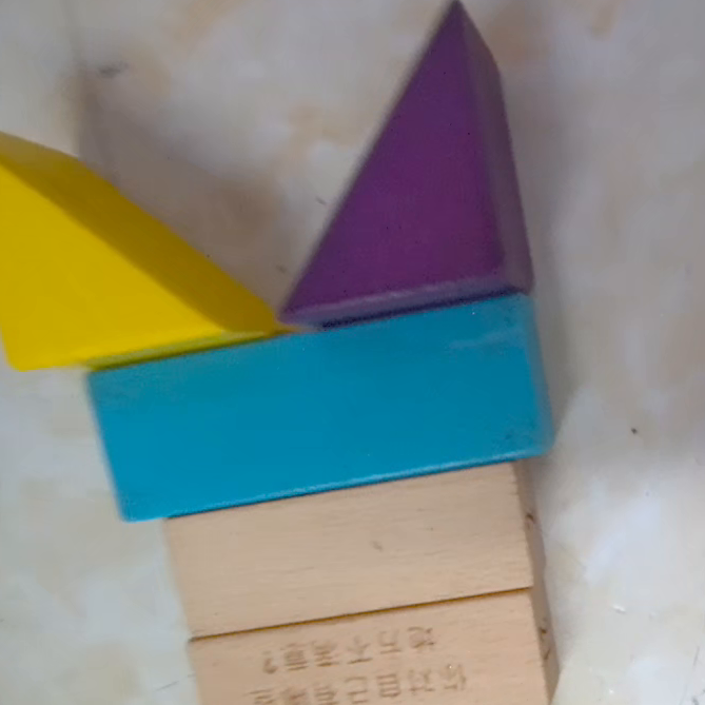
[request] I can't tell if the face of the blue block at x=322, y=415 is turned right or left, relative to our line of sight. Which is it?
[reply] left
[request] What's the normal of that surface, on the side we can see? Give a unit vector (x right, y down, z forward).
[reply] (-0.41, 0.00, -0.91)
